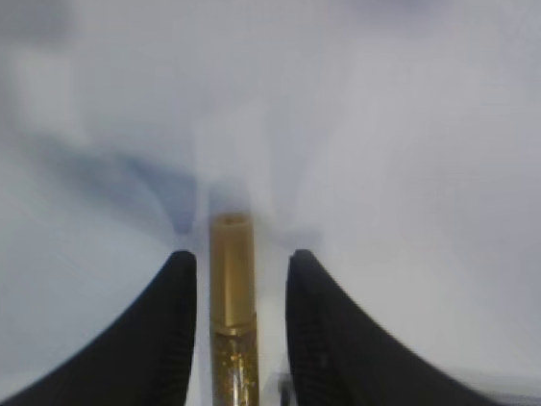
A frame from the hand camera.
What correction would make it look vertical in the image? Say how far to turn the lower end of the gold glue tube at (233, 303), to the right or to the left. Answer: Turn it 1 degree left
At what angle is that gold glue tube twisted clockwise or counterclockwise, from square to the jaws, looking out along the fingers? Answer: 2 degrees CCW
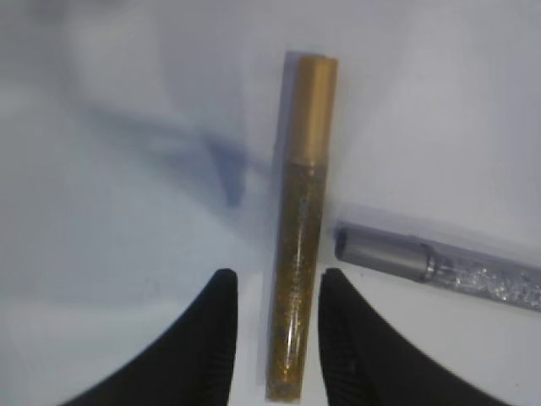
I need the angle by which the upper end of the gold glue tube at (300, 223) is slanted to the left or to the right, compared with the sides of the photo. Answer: 6 degrees right
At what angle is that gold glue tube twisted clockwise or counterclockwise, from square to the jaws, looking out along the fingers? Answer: 4 degrees CW
